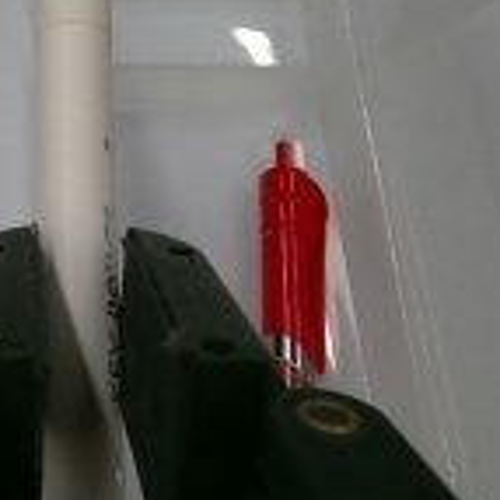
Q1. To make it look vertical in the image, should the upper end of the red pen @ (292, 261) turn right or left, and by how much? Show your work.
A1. Ends: upper (283, 138); lower (301, 386)
Result: turn it 4 deg right

